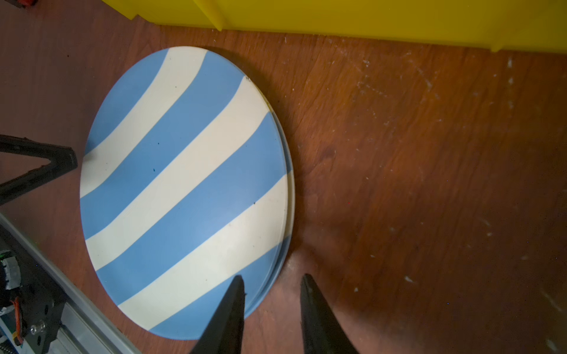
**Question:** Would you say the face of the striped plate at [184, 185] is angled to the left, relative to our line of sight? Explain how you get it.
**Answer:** Normal (right, down, forward): (-0.31, 0.01, -0.95)
Result: yes

